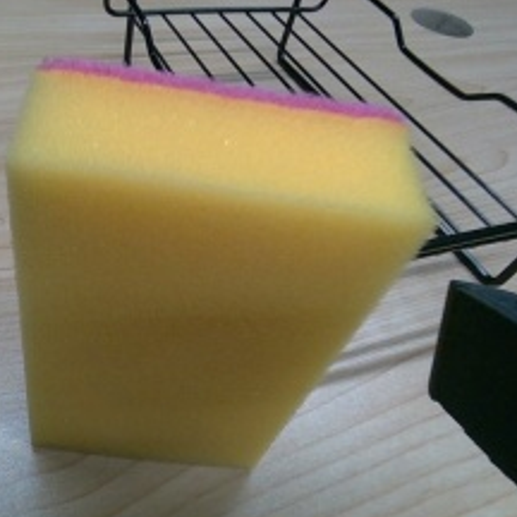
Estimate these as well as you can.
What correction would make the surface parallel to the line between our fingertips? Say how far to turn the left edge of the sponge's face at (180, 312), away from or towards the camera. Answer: Turn it towards the camera by 4°
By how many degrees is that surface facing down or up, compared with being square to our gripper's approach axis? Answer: Down by 31°
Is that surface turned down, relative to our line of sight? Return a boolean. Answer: True
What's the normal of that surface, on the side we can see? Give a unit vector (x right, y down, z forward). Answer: x=0.08, y=0.73, z=-0.67
